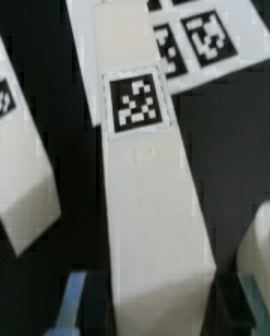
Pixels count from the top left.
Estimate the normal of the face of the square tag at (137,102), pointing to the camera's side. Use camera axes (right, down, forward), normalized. x=-0.04, y=-0.65, z=-0.76
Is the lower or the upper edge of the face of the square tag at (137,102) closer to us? the lower edge
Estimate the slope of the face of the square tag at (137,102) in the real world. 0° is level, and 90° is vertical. 7°
